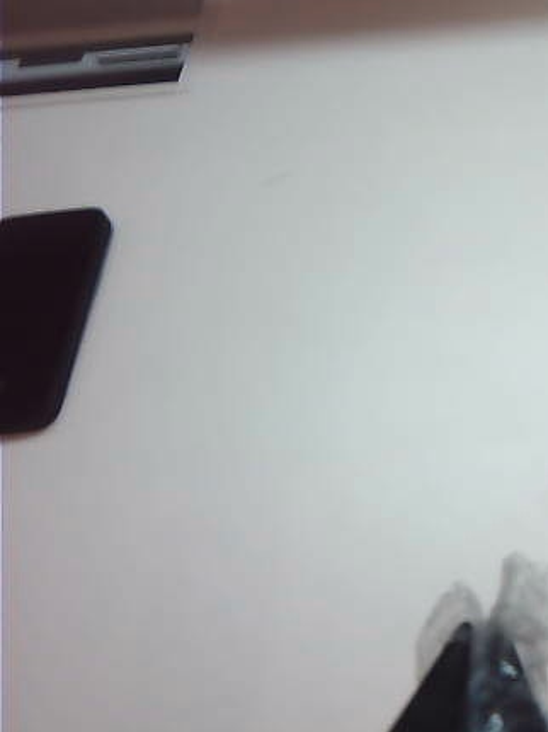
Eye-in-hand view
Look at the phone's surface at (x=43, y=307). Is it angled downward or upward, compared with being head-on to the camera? Upward.
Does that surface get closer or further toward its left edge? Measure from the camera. Further.
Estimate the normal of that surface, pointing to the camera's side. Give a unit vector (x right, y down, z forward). (-0.32, -0.53, -0.79)
